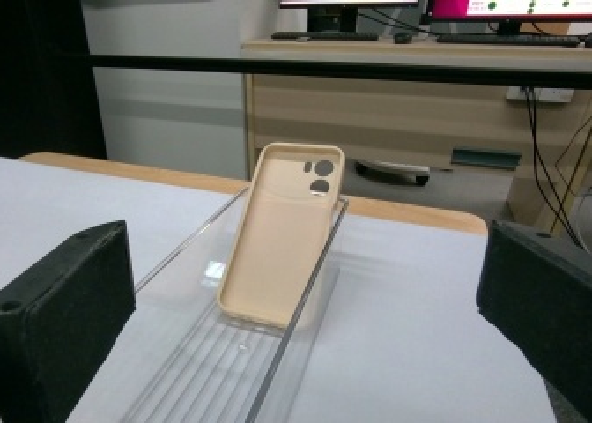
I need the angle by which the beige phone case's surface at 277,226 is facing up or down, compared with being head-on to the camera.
Up by 28 deg.
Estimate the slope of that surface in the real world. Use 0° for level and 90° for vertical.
34 deg.
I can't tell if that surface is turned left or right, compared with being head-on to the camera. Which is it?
Left.
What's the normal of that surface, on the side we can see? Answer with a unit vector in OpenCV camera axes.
[-0.09, -0.50, -0.86]
